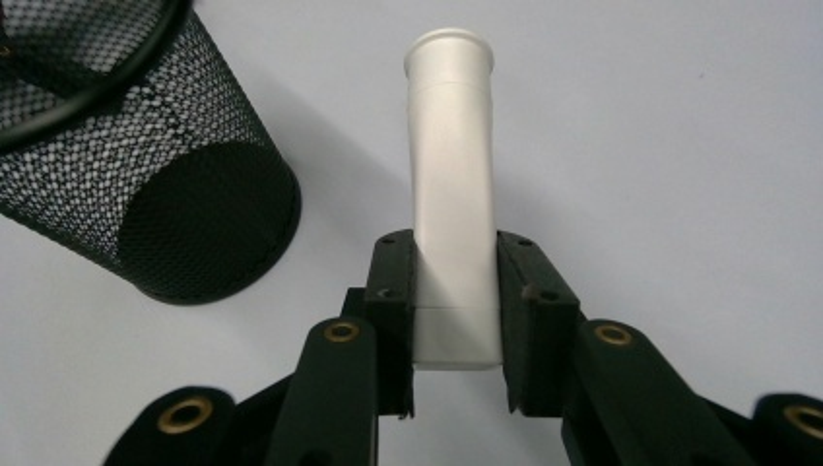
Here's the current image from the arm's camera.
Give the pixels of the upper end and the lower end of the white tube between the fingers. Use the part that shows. (450, 29) and (453, 368)
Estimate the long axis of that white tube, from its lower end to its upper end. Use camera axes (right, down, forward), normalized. x=0.03, y=-0.93, z=0.36
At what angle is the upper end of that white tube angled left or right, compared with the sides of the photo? 0°
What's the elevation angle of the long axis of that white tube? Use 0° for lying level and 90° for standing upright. 7°
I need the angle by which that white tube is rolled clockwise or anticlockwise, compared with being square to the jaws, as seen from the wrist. 2° clockwise
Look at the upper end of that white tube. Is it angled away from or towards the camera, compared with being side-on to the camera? away from the camera
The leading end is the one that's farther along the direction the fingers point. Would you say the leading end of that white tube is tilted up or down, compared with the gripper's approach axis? up
